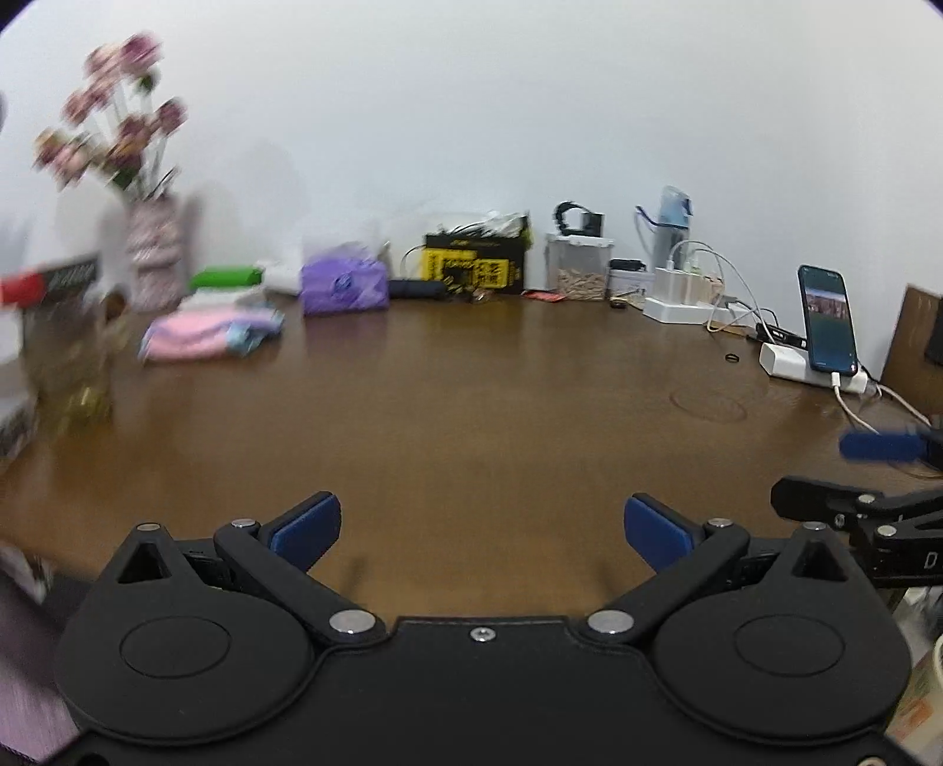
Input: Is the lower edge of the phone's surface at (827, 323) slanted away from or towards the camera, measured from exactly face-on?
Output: towards
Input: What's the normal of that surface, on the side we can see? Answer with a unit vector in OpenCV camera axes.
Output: (-0.28, -0.39, -0.88)
